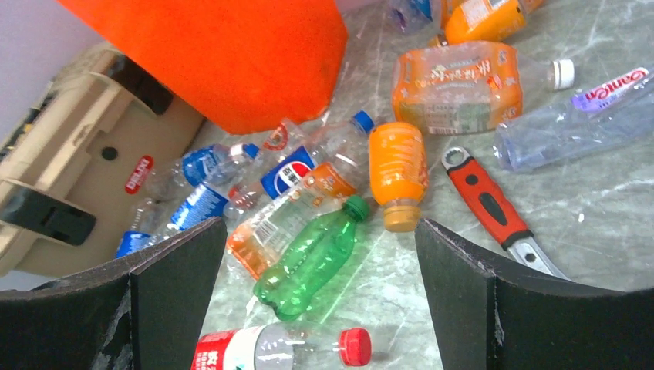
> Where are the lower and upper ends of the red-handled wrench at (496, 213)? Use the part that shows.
(555, 287) and (446, 150)
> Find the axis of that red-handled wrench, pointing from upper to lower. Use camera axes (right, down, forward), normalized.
[0.29, 0.71, -0.64]
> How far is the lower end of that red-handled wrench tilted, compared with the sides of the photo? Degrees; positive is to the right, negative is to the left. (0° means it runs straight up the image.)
39
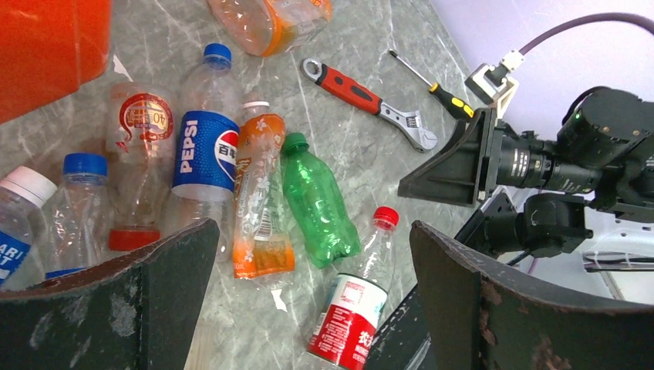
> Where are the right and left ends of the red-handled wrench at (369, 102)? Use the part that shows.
(437, 142) and (301, 62)
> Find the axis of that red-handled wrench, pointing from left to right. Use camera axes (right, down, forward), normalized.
[0.83, 0.35, 0.42]
